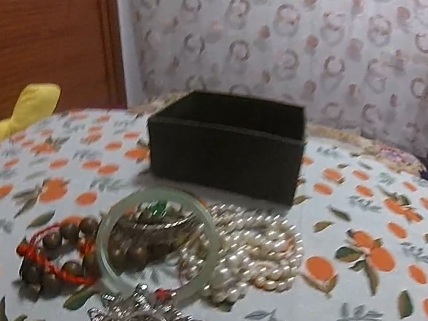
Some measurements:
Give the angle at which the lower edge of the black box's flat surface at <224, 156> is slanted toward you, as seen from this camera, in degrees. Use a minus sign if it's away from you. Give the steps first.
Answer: Normal (right, down, forward): x=-0.28, y=0.41, z=-0.87
Result: -24
